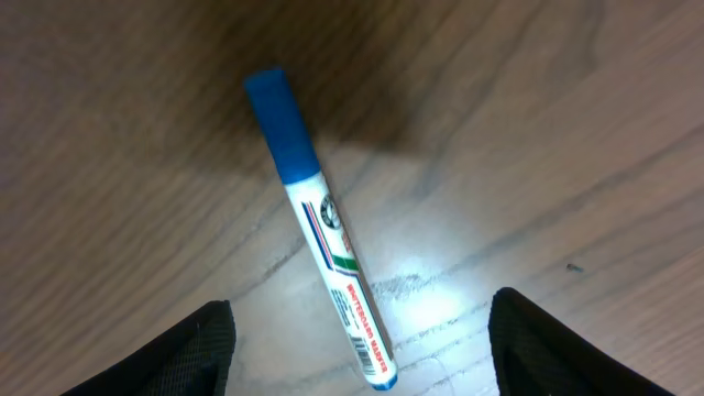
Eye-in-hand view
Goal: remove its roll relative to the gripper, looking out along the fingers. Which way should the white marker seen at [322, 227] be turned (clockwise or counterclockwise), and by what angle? turn it 19° CW
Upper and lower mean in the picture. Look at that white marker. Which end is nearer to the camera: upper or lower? upper
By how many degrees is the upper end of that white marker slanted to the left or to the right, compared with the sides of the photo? 21° left
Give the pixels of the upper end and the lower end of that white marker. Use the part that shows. [262, 71] and [385, 390]
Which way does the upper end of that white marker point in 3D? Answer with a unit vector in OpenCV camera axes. x=-0.32, y=-0.91, z=-0.27
